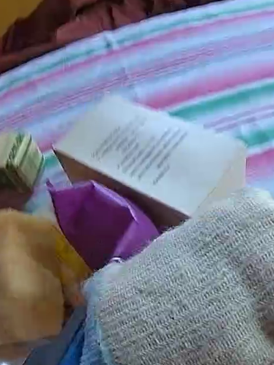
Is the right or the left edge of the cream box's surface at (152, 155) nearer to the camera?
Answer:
The right edge
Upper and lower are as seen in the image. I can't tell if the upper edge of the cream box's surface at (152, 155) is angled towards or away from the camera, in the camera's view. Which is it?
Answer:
Away from the camera
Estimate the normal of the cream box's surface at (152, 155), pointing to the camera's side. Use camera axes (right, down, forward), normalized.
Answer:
(-0.27, -0.61, -0.74)
